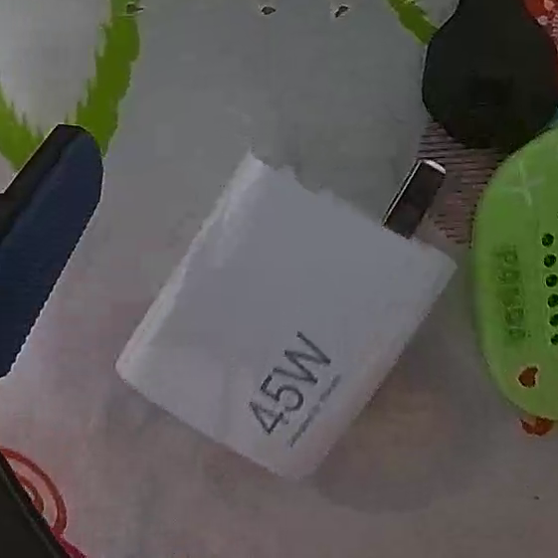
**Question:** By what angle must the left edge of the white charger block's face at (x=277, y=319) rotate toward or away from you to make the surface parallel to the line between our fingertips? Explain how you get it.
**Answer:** Normal (right, down, forward): (-0.15, 0.17, -0.97)
Line between the fingertips: (1.00, 0.02, -0.08)
Result: turn it toward me by 4 deg

